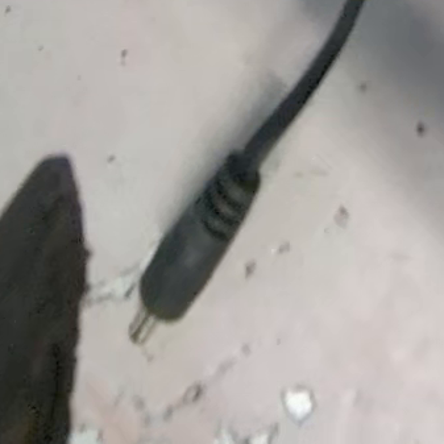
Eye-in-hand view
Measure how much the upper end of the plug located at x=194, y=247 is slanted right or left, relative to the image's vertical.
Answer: 34° right
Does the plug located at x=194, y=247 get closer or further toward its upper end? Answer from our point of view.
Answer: Closer
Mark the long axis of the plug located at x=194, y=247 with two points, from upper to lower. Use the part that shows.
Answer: x=250, y=163 and x=132, y=339
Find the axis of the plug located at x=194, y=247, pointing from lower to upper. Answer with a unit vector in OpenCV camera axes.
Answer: [0.51, -0.62, -0.59]
